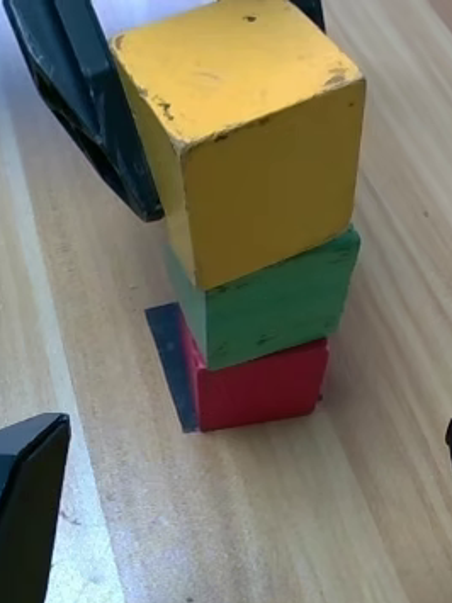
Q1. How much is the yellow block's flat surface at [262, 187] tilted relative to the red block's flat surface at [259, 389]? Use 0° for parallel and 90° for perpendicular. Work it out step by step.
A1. Normal (right, down, forward): [0.41, 0.68, -0.61]
Other normal: [0.20, 0.76, -0.61]
Result: 13°.

